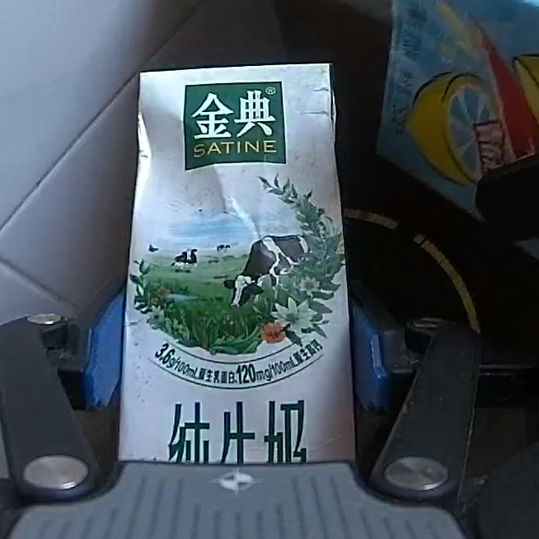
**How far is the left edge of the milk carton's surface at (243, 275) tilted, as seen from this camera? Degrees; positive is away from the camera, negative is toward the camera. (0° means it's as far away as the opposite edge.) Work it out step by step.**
Normal (right, down, forward): (-0.06, -0.25, -0.97)
Result: 6

